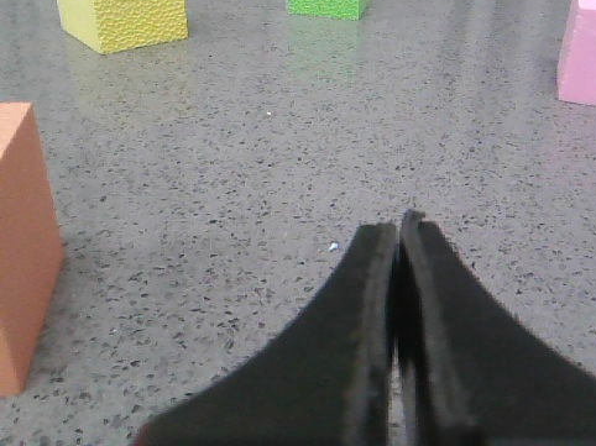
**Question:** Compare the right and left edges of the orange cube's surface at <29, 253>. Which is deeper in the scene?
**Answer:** right

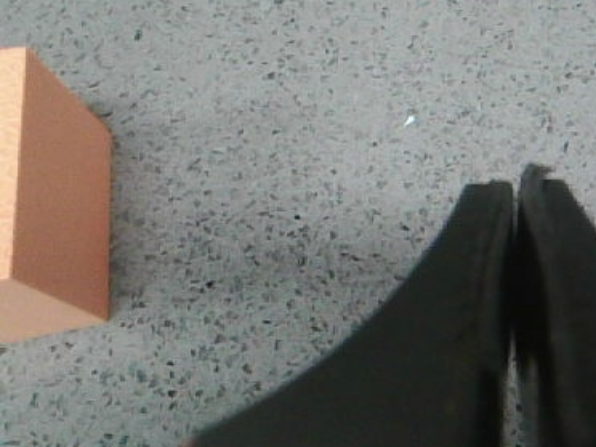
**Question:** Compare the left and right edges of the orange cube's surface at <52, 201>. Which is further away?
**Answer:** right

